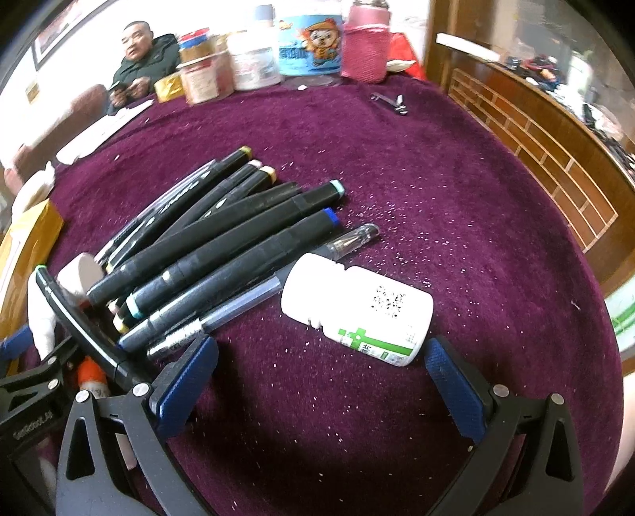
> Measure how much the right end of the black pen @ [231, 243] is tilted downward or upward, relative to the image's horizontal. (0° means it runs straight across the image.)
30 degrees up
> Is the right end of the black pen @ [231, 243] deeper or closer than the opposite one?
deeper
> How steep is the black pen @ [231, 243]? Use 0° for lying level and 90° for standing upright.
4 degrees
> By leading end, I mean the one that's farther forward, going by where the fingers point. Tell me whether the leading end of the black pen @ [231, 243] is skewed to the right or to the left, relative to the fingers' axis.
right
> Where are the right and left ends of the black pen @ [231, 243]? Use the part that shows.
[342, 185] and [128, 311]
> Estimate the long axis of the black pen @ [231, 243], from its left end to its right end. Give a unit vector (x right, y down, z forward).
(0.77, -0.50, 0.40)
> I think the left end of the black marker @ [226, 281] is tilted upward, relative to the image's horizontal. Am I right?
no
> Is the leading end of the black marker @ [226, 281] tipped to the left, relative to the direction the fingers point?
no
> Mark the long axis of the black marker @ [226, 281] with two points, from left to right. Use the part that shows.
[121, 350] and [337, 217]
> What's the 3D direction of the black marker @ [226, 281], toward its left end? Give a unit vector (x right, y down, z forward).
(-0.81, 0.49, -0.33)
